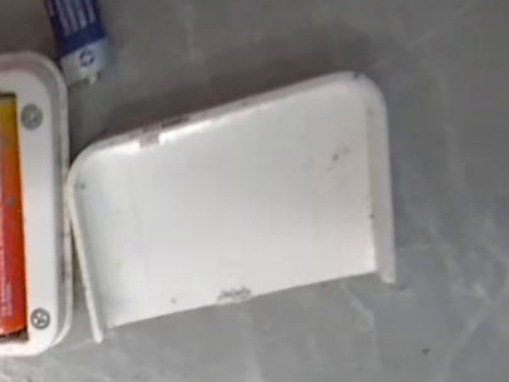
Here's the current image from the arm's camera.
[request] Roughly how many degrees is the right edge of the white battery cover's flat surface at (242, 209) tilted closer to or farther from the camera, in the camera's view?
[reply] 5 degrees farther from the camera
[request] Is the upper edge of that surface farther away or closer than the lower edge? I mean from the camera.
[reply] Closer
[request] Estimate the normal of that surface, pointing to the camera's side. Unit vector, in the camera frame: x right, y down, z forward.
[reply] x=0.10, y=0.21, z=-0.97
